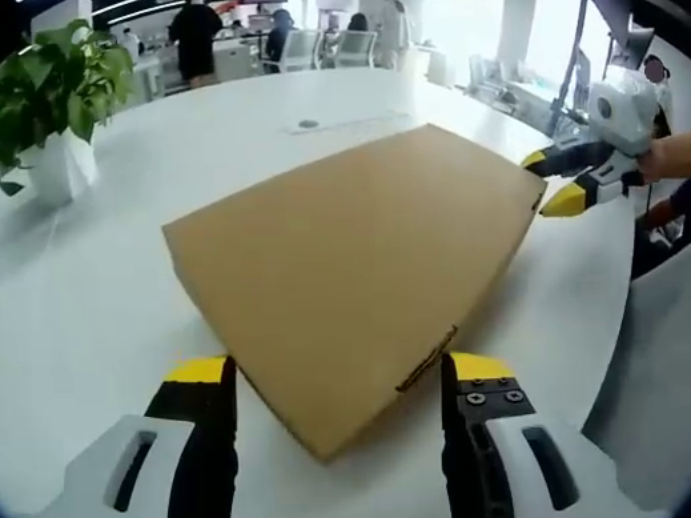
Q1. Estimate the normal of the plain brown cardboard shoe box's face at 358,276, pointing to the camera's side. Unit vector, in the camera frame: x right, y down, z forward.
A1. [0.06, -0.68, -0.73]

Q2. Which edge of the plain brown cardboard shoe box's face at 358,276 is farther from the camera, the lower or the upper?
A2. upper

